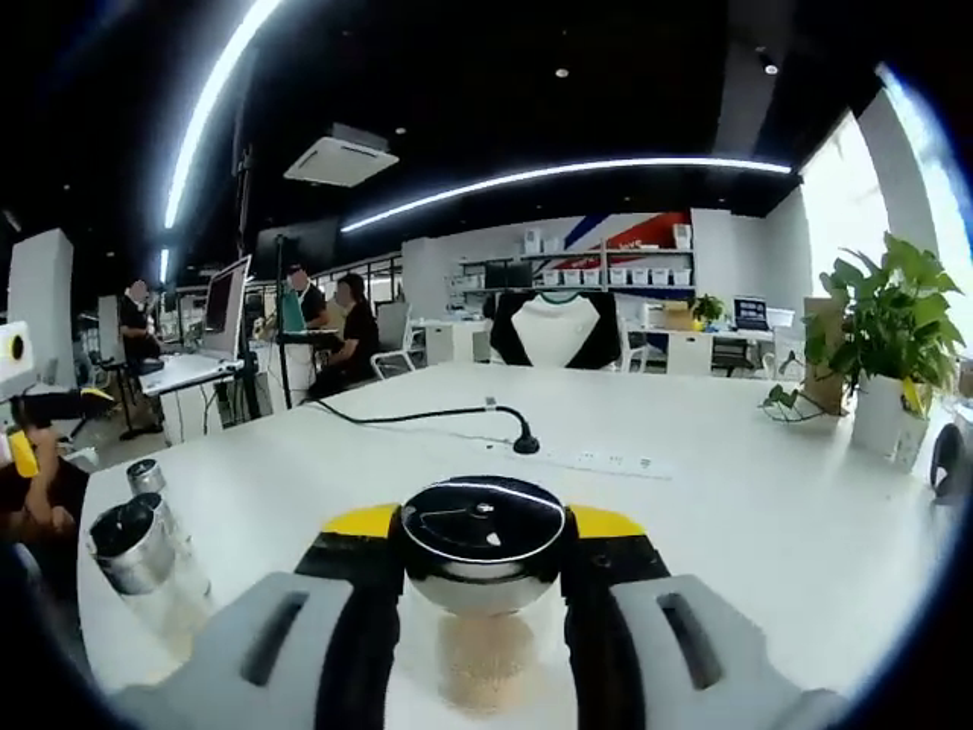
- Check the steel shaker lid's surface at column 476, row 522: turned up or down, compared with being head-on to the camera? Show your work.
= Normal (right, down, forward): [0.01, -0.98, -0.18]
Result: up
